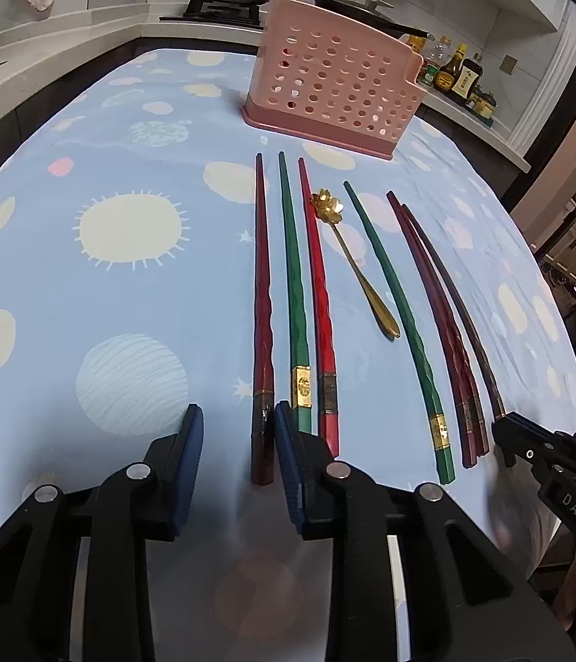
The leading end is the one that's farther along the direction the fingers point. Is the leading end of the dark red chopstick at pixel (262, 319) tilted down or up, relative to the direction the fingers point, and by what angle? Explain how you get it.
Ends: upper (259, 153); lower (261, 486)
Axis, lower to upper (right, down, forward): x=-0.04, y=-0.87, z=0.49
Fingers: x=-0.17, y=-0.27, z=0.95
Result: 46° up

